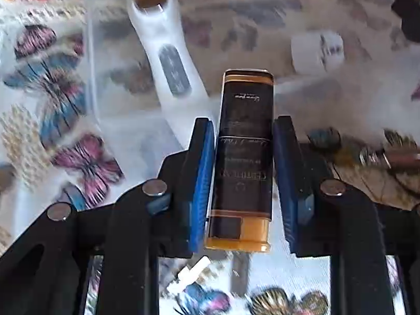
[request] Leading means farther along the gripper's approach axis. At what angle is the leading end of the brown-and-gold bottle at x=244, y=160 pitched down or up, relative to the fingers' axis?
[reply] 25° up
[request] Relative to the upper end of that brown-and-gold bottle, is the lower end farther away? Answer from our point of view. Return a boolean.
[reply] False
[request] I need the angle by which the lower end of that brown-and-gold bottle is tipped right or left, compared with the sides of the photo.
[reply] 4° left
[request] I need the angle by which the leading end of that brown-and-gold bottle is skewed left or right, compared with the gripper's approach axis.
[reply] 4° right
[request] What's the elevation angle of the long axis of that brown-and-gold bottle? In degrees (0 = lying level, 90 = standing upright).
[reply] 0°
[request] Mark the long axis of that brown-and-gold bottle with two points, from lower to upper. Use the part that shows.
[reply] x=238, y=251 and x=250, y=69
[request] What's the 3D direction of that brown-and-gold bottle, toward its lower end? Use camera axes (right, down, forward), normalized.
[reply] [-0.13, 0.86, -0.49]
